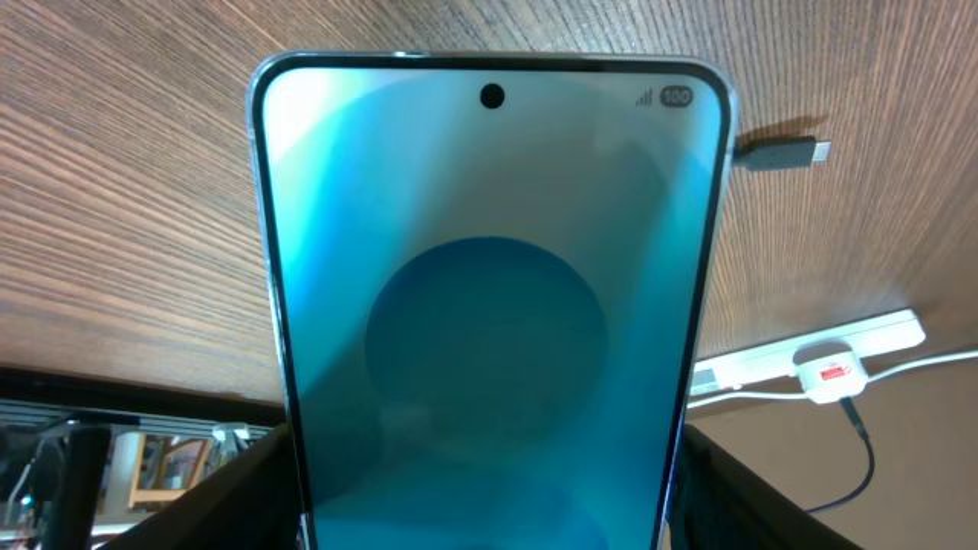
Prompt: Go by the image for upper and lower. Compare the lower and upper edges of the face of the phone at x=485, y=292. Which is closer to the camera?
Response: Upper

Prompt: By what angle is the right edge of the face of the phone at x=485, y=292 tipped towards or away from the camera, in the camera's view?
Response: 0°

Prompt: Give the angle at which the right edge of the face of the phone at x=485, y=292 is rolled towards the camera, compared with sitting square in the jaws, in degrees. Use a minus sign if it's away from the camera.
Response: 0

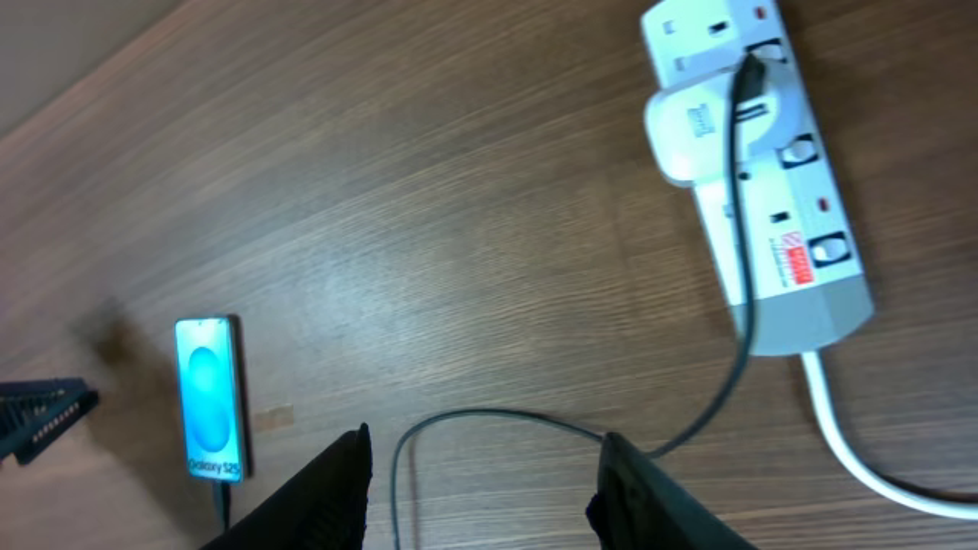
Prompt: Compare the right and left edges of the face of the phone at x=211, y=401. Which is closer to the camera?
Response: Right

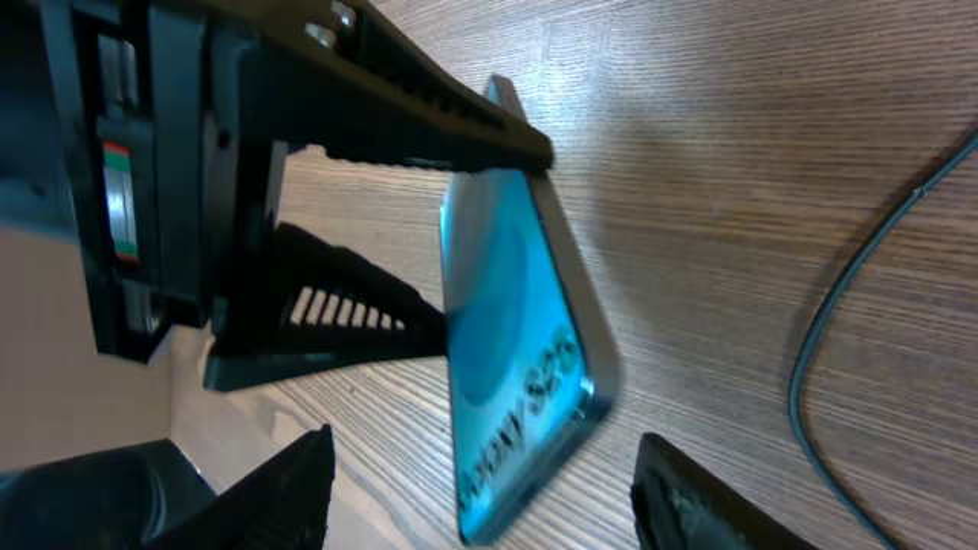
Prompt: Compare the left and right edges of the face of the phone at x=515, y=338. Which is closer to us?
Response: Right

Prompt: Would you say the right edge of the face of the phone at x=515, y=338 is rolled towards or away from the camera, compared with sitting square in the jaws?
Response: Towards

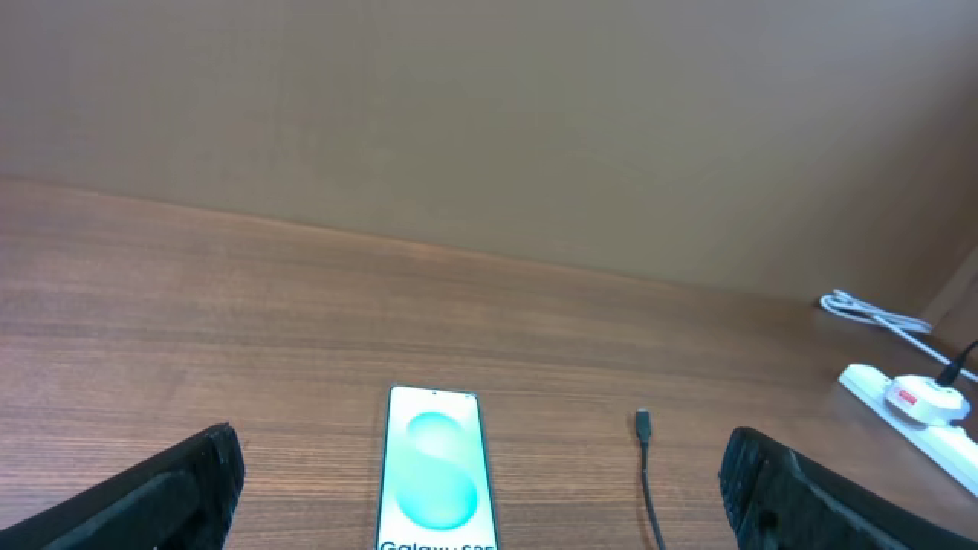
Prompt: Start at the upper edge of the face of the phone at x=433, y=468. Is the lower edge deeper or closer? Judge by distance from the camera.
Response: Closer

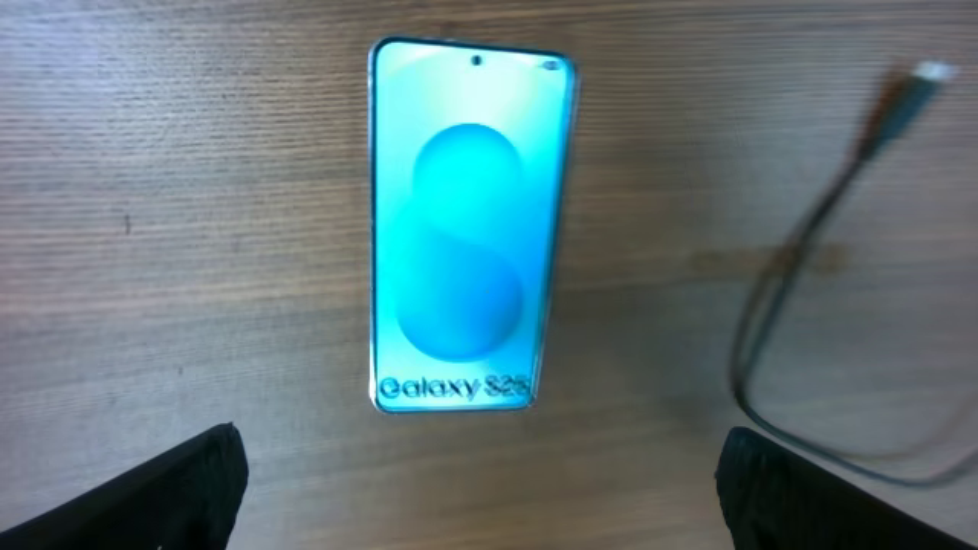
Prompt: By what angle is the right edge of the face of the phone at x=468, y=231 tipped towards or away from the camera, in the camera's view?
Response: 8° away

